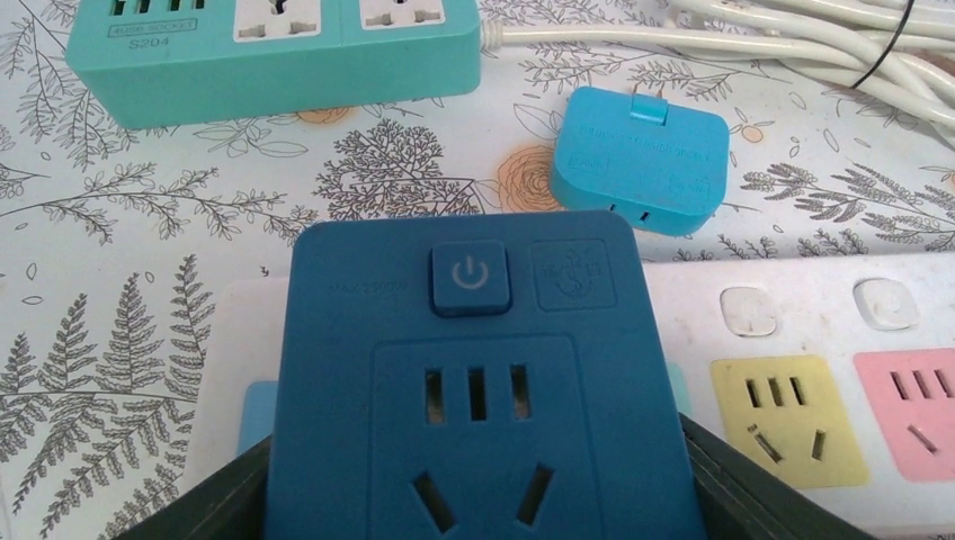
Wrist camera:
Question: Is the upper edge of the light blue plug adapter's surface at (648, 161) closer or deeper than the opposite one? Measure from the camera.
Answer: deeper

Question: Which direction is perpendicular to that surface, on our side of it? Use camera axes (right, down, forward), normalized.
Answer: x=0.02, y=-0.42, z=-0.91

